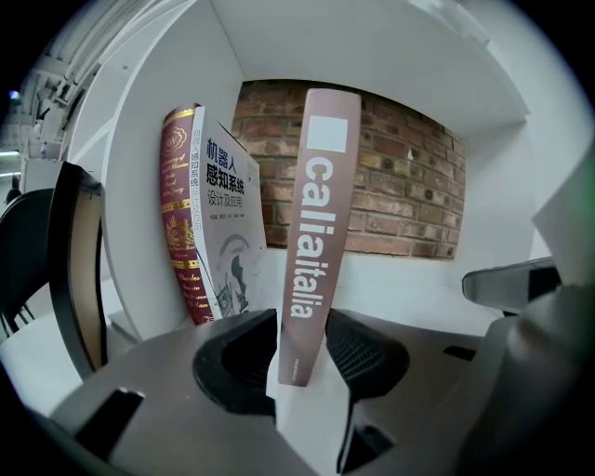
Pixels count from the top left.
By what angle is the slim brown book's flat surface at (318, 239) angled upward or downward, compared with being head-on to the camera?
11 degrees downward
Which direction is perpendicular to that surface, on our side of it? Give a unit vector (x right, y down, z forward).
(-0.09, 0.17, -0.98)
